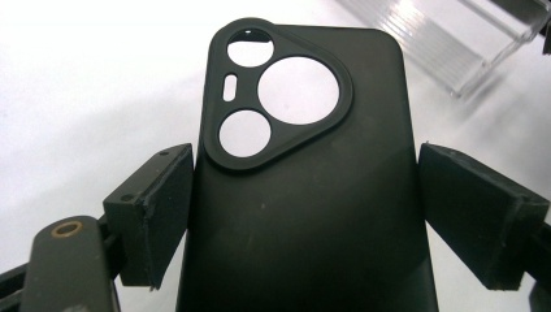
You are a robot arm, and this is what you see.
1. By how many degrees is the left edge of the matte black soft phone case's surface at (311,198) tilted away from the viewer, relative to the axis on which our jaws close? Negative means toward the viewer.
1
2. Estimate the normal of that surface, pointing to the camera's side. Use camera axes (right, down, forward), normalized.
(-0.02, -0.26, -0.96)
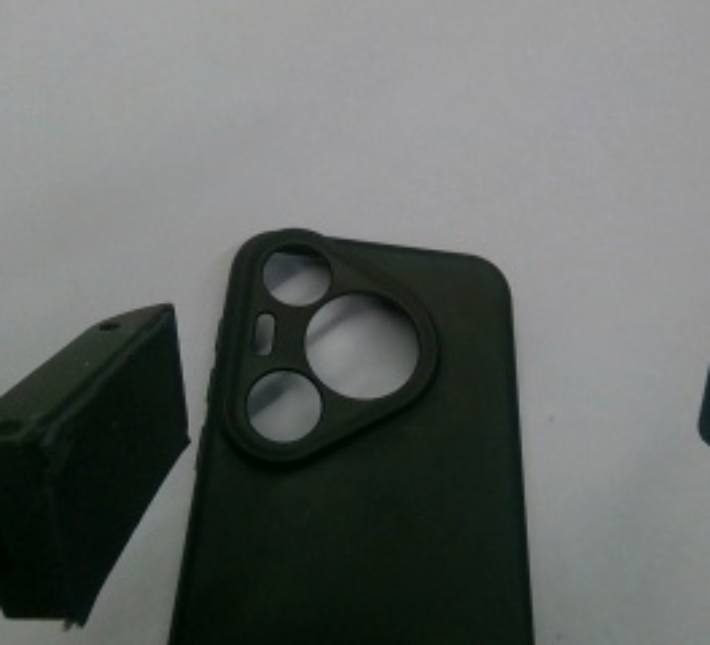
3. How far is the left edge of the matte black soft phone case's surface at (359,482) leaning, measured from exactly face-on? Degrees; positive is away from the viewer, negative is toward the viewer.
-7
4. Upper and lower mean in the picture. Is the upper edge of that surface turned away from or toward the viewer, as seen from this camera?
Away from the viewer
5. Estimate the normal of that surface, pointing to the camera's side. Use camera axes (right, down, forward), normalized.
(0.12, -0.40, -0.91)
